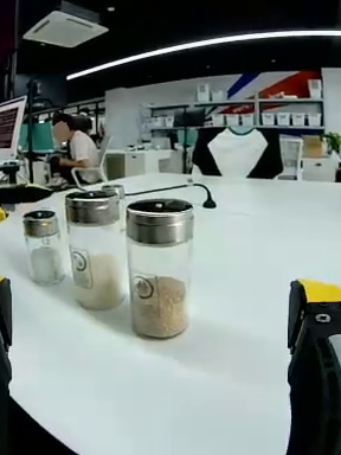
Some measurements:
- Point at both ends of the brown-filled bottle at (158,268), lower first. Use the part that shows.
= (157,338) and (157,198)
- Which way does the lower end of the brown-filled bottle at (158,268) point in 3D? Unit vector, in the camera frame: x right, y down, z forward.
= x=-0.01, y=0.94, z=0.33
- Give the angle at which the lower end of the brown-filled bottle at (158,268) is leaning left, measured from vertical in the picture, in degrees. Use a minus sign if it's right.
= 0
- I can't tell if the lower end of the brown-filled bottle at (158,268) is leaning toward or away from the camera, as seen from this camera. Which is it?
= away from the camera
